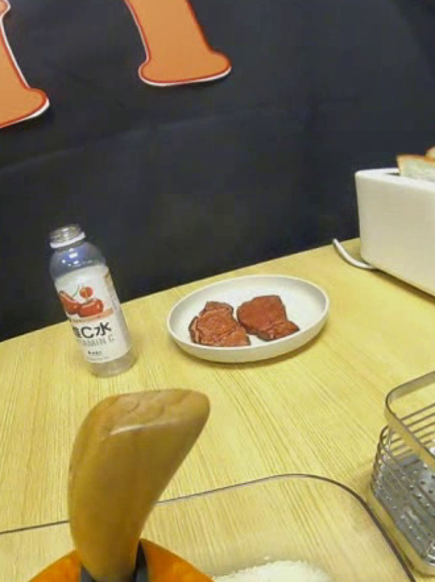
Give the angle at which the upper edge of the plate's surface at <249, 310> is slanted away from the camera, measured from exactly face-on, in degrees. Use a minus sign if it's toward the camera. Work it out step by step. Normal (right, down, forward): [-0.17, -0.88, -0.45]
Result: 59
